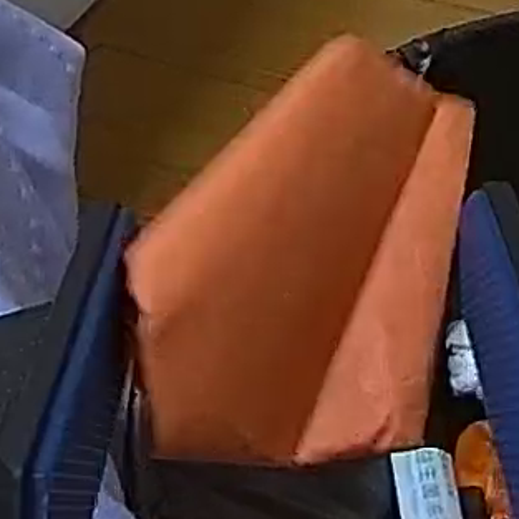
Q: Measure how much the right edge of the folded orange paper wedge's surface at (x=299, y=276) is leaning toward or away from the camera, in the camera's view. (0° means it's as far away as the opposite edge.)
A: 29° away
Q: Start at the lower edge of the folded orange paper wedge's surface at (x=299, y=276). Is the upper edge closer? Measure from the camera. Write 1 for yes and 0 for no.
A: 0
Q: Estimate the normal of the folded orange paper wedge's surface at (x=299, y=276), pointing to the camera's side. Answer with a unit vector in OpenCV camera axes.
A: (0.44, -0.23, -0.87)
